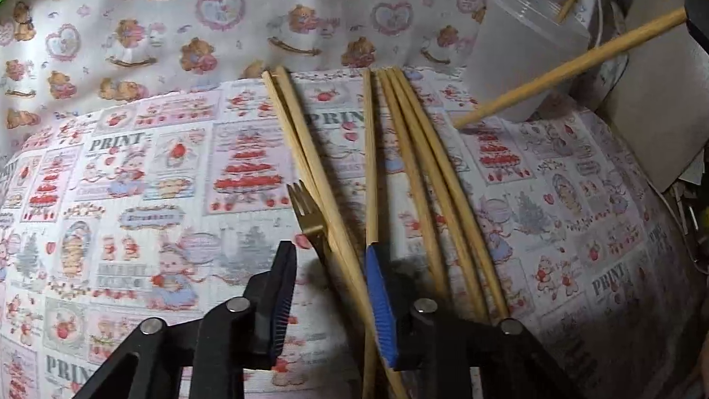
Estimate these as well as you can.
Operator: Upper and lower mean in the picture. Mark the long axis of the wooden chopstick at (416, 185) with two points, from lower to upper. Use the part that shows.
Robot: (443, 303) and (380, 69)
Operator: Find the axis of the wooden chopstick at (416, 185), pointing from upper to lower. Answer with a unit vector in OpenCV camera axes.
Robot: (0.11, 0.86, -0.50)
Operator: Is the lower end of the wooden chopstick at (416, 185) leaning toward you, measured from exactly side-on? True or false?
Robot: True
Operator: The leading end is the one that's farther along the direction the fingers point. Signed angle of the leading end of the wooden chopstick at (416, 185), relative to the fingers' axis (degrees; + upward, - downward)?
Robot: 39
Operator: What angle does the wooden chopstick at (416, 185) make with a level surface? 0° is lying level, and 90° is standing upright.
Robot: 1°
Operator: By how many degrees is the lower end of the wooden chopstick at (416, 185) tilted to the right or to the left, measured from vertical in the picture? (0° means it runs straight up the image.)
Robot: Right by 15°
